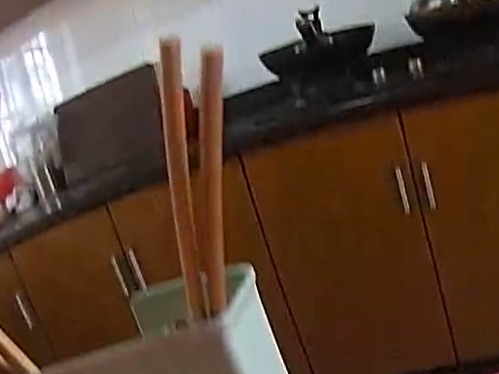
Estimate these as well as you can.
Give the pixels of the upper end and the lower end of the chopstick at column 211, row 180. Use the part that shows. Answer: column 213, row 46 and column 218, row 316
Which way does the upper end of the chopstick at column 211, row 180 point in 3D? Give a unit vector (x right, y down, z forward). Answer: x=-0.01, y=-0.88, z=-0.47
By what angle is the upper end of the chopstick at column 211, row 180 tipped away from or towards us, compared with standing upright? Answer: towards us by 22°
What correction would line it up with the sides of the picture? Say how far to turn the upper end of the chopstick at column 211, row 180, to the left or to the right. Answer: turn it to the right by 1°
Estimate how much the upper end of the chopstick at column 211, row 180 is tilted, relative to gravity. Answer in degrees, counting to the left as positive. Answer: -15
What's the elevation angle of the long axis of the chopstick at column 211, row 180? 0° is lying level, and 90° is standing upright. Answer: 64°
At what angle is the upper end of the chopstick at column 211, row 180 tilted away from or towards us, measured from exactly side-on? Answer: towards us by 29°
